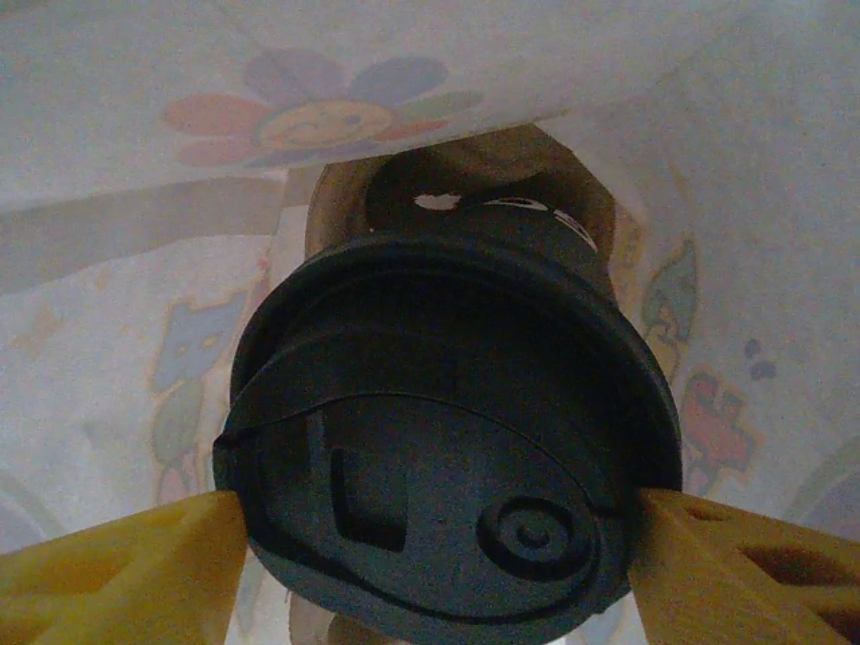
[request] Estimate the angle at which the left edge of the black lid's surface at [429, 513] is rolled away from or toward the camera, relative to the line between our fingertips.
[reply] 11 deg away.
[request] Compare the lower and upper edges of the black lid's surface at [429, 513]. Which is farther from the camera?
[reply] Lower.
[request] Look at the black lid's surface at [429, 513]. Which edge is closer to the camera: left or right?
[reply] Right.
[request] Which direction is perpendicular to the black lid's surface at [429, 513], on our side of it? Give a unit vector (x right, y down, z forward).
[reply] (-0.19, 0.36, -0.91)
